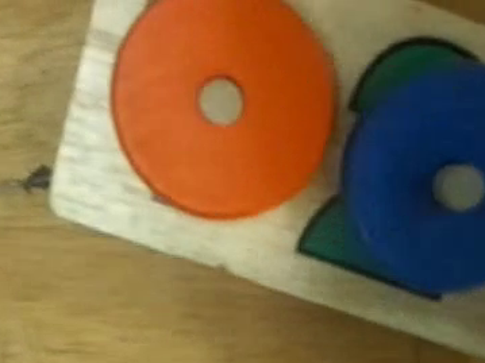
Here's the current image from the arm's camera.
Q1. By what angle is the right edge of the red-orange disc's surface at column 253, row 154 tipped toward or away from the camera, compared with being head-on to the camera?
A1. 0°.

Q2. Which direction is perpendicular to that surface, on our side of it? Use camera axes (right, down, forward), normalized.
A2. x=-0.02, y=0.01, z=-1.00

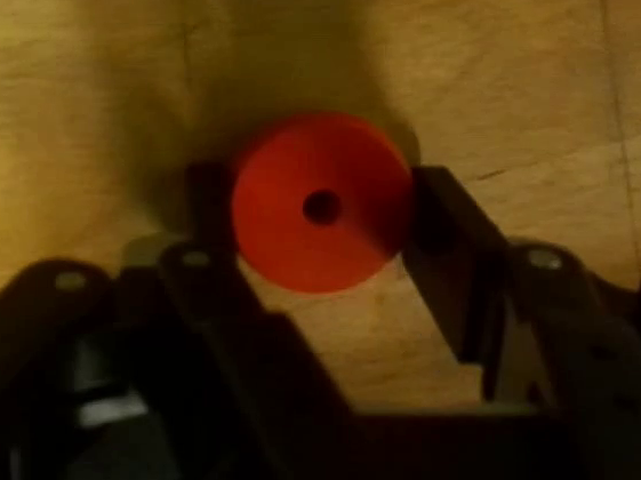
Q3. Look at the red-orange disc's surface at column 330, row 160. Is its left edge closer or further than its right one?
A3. Closer.

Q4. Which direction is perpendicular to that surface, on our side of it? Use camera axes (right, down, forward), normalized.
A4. x=0.24, y=0.31, z=-0.92

